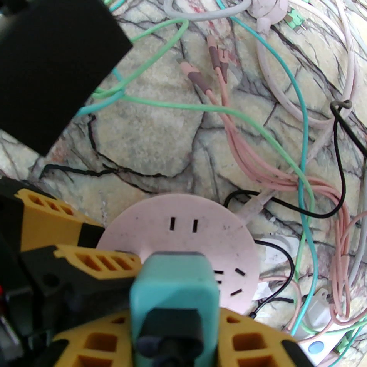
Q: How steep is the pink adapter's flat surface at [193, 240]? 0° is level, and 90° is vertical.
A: 3°
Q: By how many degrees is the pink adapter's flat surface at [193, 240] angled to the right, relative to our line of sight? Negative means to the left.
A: 7
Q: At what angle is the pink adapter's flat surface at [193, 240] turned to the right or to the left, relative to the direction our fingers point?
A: right by 3°
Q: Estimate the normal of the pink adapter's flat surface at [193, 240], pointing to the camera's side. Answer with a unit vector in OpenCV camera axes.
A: (0.07, 0.03, -1.00)
